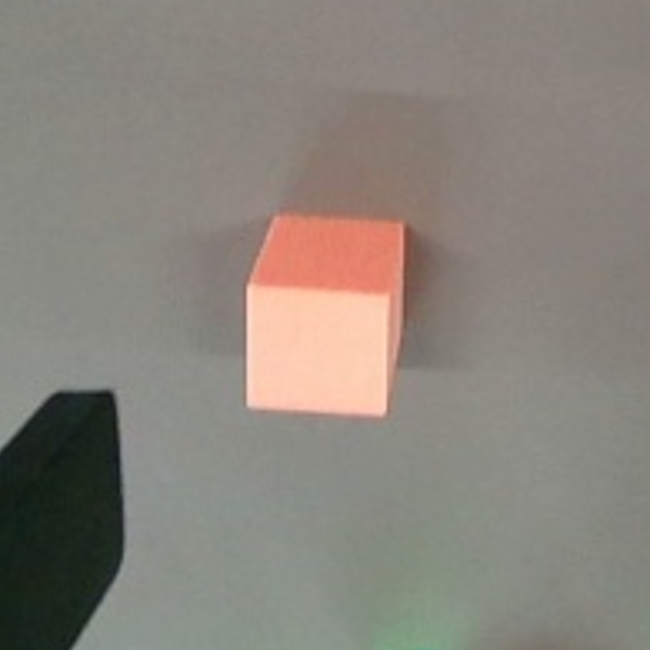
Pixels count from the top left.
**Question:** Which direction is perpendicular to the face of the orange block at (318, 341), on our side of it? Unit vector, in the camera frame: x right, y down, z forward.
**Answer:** [-0.14, 0.56, -0.82]

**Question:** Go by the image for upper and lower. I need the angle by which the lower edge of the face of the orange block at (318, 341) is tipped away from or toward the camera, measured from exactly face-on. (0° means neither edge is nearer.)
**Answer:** 35° away from the camera

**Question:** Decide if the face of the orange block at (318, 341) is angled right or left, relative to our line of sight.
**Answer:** left

